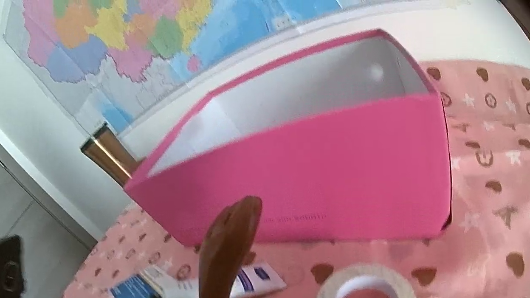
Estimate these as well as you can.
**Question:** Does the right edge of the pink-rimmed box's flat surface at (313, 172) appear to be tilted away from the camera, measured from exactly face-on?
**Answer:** No.

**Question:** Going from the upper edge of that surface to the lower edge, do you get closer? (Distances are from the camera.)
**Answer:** No.

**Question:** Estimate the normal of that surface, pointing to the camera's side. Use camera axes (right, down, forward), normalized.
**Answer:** x=-0.28, y=0.57, z=-0.77

